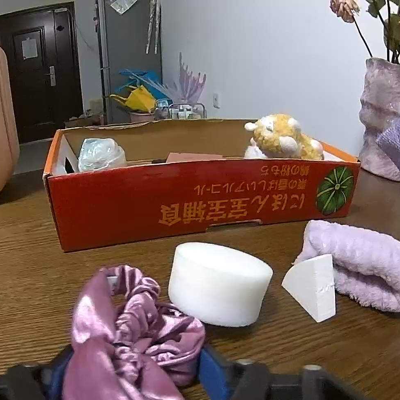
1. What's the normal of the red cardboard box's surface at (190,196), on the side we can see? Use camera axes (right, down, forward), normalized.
x=0.36, y=0.44, z=-0.83
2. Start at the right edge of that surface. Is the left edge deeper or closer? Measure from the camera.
closer
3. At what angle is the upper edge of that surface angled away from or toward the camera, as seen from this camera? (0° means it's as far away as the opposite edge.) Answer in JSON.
{"direction": "toward", "degrees": 27}
